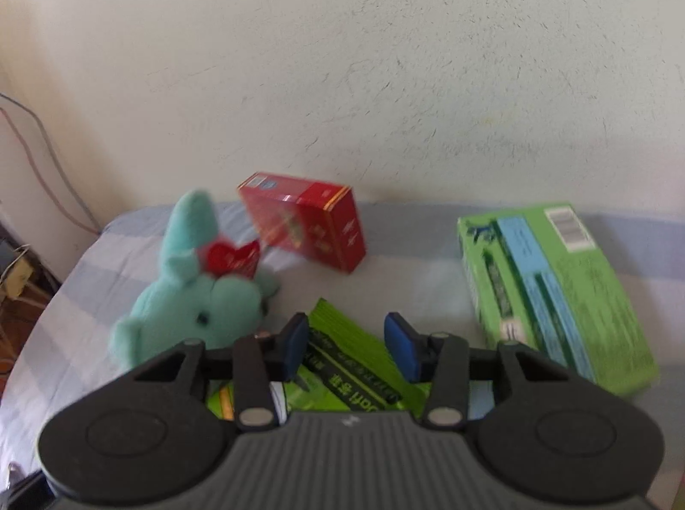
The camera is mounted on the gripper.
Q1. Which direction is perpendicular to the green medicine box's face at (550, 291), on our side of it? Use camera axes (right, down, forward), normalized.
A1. x=-0.26, y=-0.69, z=-0.67

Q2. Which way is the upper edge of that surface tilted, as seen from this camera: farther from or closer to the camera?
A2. Farther

